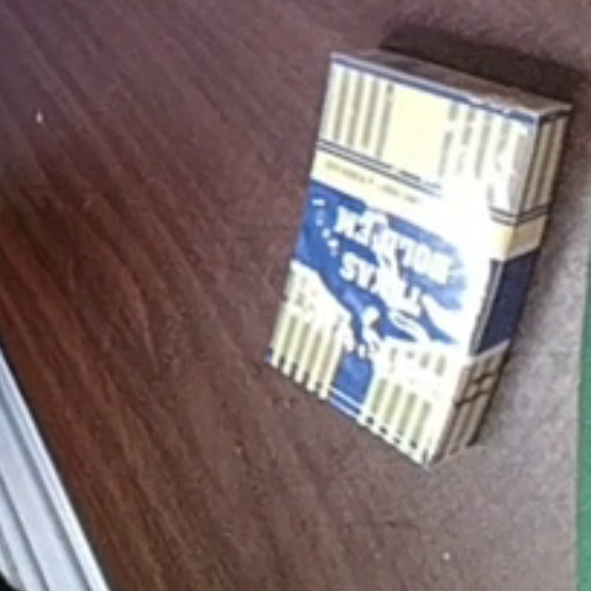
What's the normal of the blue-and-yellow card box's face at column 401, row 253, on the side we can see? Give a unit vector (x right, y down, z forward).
[-0.67, 0.17, -0.72]
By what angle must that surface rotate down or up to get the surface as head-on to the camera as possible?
turn it up by 12 deg
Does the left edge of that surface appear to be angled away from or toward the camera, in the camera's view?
away from the camera
